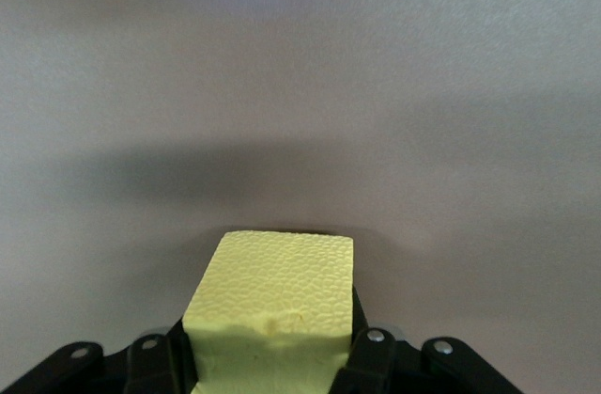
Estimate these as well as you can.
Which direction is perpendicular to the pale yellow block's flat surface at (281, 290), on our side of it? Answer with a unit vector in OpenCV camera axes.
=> x=0.00, y=-0.91, z=-0.42
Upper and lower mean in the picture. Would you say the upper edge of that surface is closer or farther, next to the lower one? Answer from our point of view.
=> farther
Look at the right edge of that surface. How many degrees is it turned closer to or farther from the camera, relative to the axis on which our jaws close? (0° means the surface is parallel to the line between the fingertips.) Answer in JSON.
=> {"direction": "farther", "degrees": 1}
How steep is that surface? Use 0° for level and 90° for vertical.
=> 84 degrees
